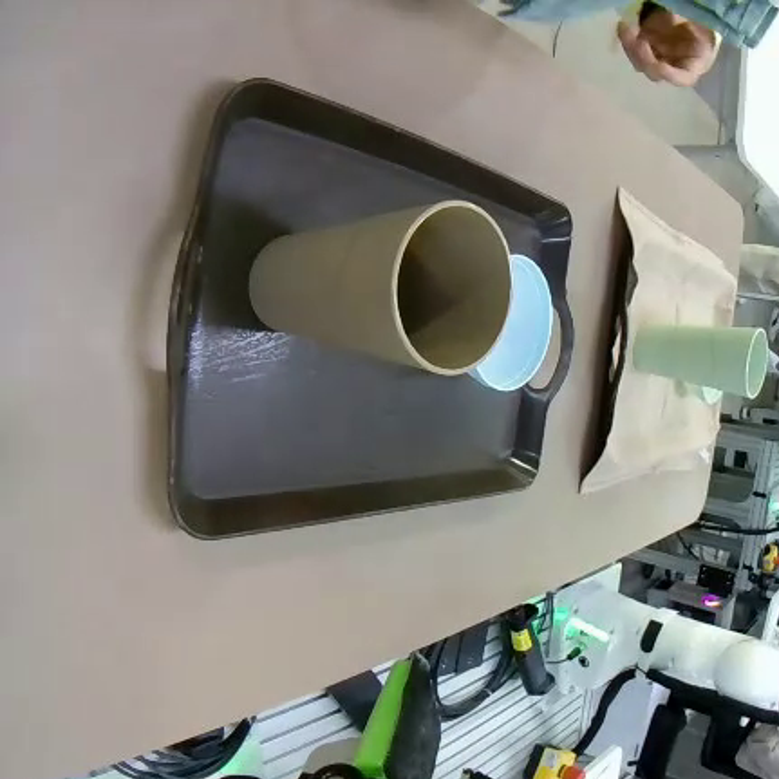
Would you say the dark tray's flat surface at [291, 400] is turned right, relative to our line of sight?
yes
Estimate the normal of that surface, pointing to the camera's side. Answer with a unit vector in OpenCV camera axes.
x=0.67, y=0.14, z=-0.73
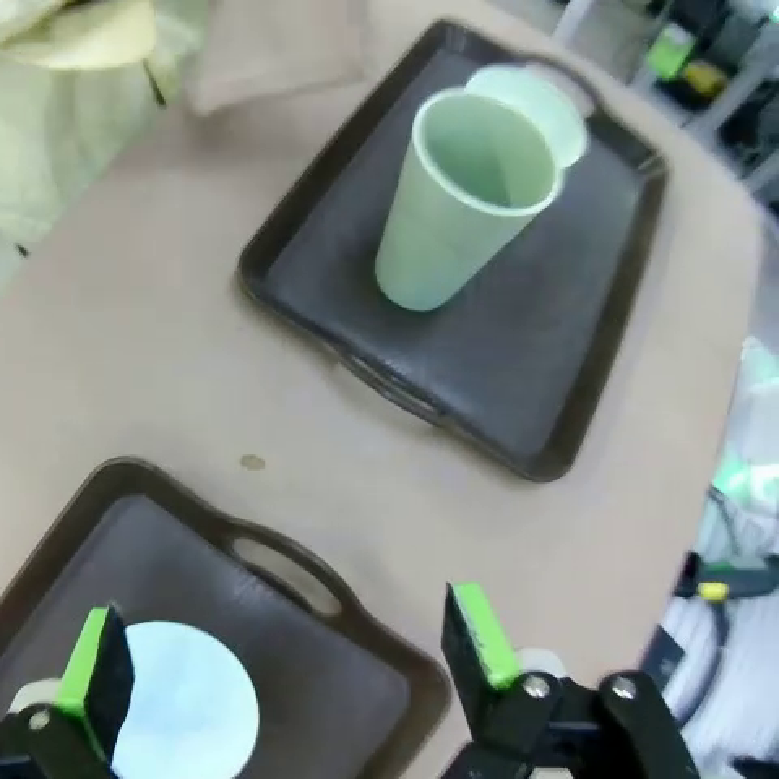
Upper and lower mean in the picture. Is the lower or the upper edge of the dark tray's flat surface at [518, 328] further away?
upper
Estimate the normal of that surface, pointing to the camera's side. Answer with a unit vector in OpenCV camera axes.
x=0.25, y=-0.24, z=-0.94
